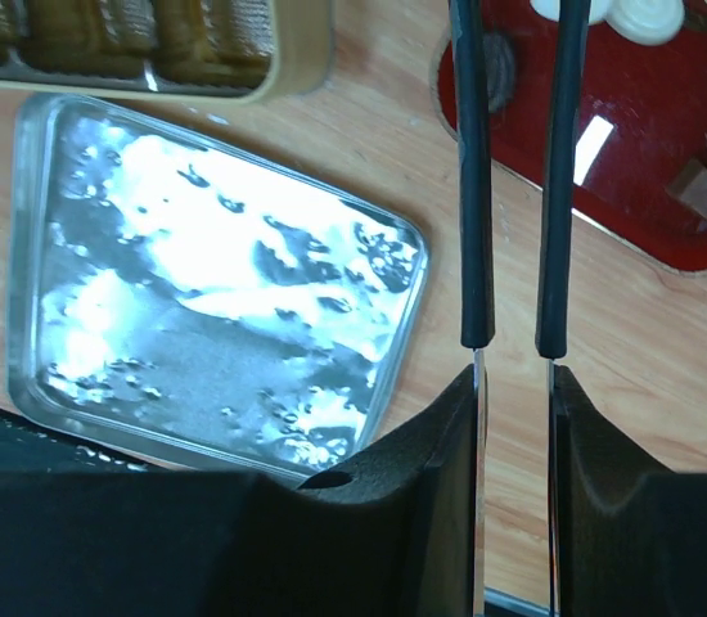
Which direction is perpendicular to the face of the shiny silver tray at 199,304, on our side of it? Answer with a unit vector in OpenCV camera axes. (-0.24, 0.42, -0.88)
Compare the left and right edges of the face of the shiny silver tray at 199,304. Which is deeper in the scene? Left
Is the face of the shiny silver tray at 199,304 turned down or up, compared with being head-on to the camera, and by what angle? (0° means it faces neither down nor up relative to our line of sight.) Down by 27°
